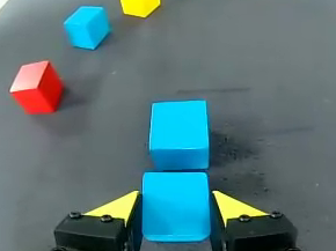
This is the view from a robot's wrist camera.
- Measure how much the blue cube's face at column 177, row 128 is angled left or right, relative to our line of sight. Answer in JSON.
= {"direction": "left", "degrees": 7}
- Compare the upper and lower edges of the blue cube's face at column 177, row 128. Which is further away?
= The upper edge
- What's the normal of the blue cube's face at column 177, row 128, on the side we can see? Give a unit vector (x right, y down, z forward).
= (-0.14, -0.51, -0.85)
